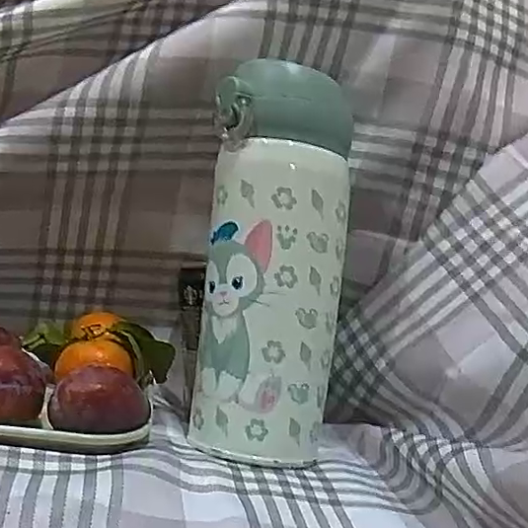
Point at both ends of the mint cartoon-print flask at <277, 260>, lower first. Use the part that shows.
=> <259, 463> and <283, 60>
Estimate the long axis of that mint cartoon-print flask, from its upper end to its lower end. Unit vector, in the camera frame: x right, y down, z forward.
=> [-0.09, 0.99, -0.08]
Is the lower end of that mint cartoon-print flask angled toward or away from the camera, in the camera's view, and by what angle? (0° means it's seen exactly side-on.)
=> Toward by 5°
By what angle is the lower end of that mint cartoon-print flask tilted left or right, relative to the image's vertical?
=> Left by 3°
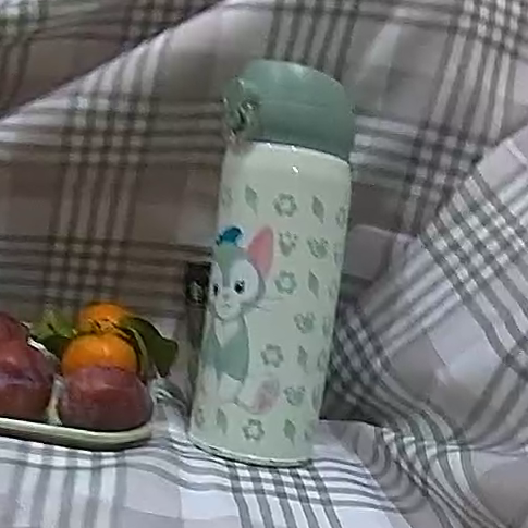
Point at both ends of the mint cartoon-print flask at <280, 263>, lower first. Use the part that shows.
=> <248, 463> and <300, 63>
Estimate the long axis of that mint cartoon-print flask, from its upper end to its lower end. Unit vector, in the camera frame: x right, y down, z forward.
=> [-0.15, 0.99, -0.01]
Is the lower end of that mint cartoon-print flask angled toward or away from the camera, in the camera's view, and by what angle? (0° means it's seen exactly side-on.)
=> Toward by 1°
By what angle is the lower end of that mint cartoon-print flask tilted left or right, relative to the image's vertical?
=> Left by 7°
